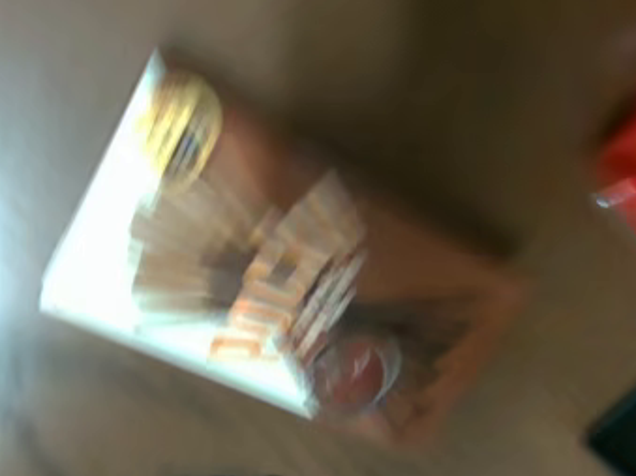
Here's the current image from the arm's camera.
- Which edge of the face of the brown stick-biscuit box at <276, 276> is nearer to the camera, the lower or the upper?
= Upper
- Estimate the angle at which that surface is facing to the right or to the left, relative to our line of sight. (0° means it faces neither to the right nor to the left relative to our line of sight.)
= 13 deg right
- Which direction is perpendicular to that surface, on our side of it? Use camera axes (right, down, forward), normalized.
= (0.27, 0.23, -0.93)
